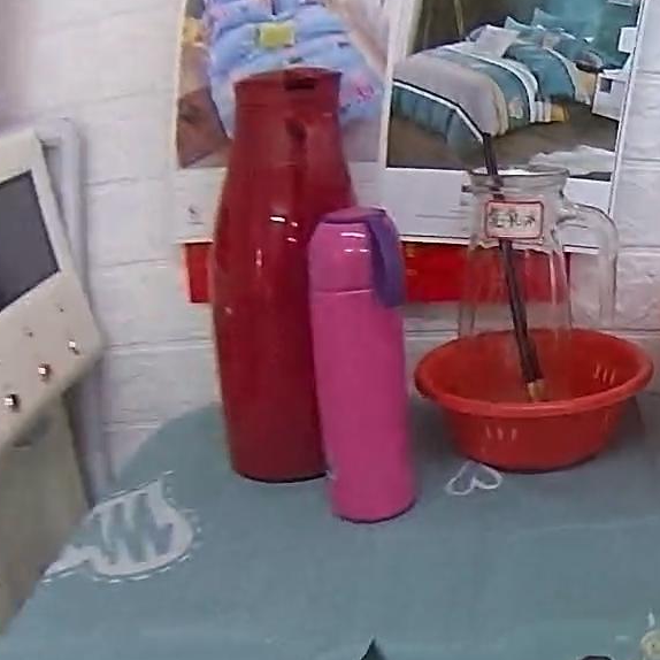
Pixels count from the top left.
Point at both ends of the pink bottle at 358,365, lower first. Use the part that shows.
375,521 and 353,207

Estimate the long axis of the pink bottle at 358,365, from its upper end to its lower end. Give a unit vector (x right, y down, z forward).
(0.09, 0.94, 0.31)

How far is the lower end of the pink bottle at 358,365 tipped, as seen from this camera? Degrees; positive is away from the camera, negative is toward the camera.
21

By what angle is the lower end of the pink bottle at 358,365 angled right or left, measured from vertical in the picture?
4° right.

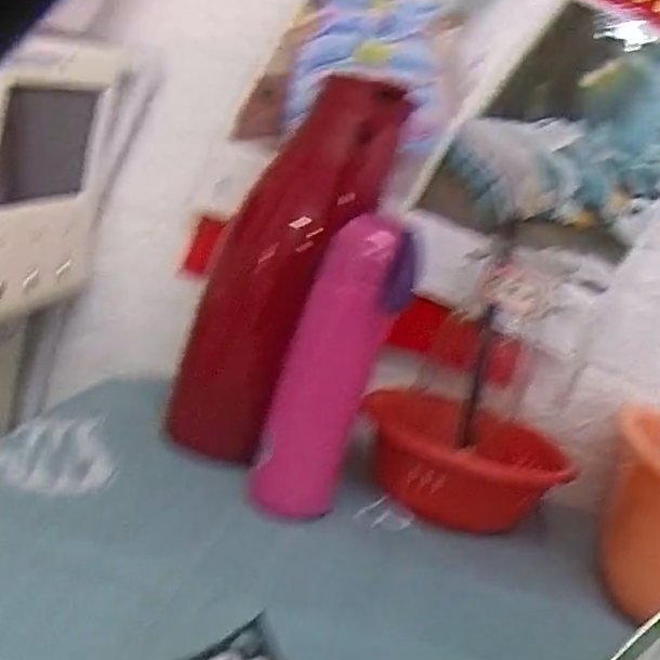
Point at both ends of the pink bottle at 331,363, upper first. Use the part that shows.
392,212 and 285,519

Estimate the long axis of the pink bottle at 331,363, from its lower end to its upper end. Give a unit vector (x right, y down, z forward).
(0.29, -0.93, -0.21)

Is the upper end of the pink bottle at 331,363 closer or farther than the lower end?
Closer.

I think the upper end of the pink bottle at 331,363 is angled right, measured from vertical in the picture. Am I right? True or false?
True.

